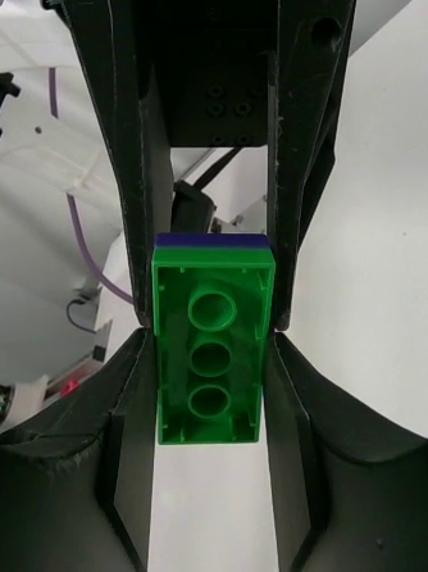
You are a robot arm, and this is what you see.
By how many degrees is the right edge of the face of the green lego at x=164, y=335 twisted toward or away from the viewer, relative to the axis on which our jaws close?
2° away

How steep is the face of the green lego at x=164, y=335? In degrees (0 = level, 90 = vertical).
75°

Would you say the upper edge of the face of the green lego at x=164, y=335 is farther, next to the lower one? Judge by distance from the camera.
nope

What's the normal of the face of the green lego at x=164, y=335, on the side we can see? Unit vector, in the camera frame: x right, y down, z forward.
(0.04, 0.40, -0.92)

